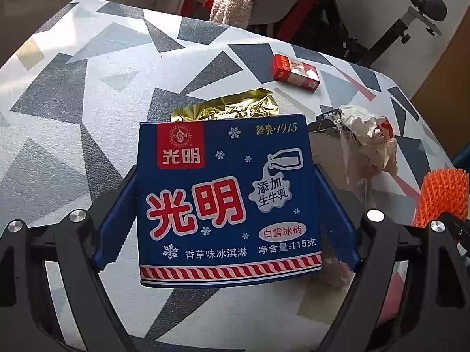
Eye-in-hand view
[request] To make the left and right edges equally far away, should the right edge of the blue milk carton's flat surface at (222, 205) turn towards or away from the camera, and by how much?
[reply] 0°
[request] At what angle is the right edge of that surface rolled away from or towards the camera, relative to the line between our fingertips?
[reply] towards by 1°
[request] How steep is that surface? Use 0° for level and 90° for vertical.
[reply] 28°
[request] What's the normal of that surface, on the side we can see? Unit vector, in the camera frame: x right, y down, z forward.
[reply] x=0.04, y=-0.12, z=-0.99
